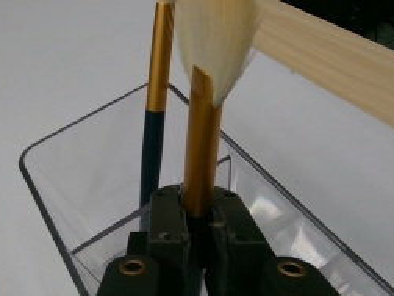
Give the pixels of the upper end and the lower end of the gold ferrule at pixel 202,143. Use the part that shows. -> 206,66 and 198,216
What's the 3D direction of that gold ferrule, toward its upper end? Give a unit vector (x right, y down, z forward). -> (0.04, -0.96, -0.29)
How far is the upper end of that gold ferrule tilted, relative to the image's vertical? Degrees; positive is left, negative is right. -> -3
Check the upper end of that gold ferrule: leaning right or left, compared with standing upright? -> right
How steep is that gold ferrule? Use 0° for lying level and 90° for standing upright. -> 56 degrees
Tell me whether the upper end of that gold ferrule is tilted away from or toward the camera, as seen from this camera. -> toward the camera
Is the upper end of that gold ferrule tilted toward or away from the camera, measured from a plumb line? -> away from the camera
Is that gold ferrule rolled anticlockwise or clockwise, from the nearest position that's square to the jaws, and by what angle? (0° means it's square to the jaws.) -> 0 degrees
